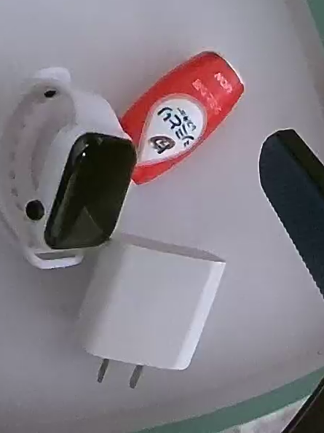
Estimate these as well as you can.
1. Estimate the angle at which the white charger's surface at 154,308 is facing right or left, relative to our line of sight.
Right by 10 deg.
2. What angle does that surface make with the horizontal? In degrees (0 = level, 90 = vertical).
4 deg.
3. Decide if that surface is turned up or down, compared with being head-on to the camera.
Down.
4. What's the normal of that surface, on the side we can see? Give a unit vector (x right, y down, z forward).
x=0.18, y=0.16, z=-0.97
